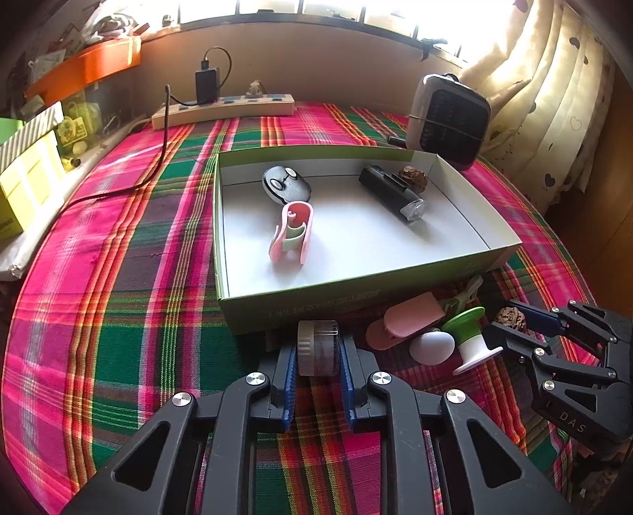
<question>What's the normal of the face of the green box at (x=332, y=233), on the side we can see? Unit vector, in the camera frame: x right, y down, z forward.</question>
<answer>x=0.13, y=-0.64, z=-0.76</answer>
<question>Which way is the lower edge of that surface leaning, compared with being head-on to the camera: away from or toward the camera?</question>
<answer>Toward.</answer>
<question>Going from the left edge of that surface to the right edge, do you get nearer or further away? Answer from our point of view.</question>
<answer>Further away.</answer>
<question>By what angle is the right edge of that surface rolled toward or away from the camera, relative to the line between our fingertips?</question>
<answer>7 deg away.</answer>
